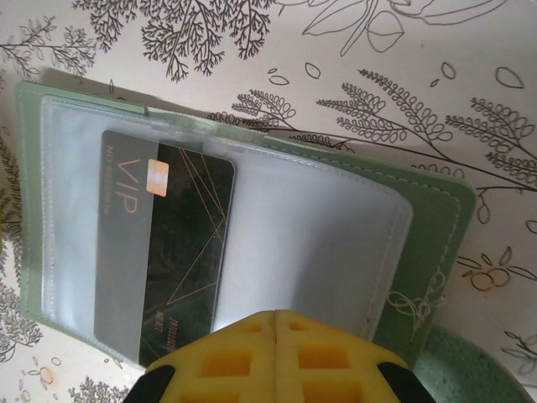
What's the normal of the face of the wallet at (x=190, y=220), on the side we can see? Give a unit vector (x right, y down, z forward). (-0.38, 0.16, -0.91)
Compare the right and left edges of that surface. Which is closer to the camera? Right
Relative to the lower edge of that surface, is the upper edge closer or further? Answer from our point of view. Closer
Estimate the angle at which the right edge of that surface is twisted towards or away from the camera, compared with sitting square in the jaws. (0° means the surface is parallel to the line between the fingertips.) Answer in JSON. {"direction": "towards", "degrees": 22}
